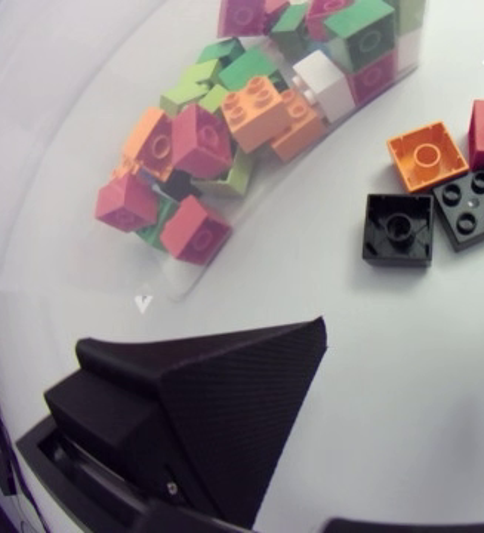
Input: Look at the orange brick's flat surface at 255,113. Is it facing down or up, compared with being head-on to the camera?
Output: down
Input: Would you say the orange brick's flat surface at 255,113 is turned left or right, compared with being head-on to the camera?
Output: right
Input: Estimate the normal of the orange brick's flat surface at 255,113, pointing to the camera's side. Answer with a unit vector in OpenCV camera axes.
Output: x=0.58, y=0.70, z=-0.41
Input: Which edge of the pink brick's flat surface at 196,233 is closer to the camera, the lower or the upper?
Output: upper
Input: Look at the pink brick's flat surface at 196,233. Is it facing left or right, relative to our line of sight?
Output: right
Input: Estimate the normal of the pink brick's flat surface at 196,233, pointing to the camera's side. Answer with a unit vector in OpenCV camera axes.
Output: x=0.60, y=0.67, z=-0.44
